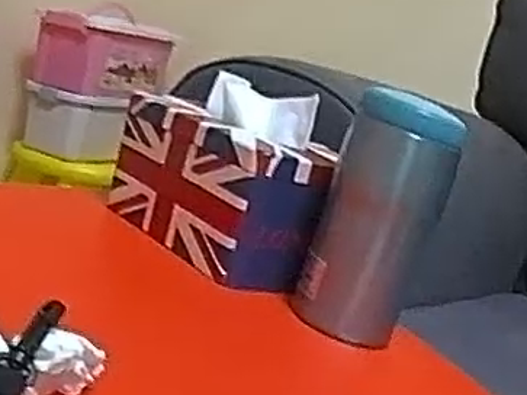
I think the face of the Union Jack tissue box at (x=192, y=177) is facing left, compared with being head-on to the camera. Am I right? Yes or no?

yes

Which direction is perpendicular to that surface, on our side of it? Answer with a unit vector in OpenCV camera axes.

x=-0.77, y=-0.10, z=-0.64

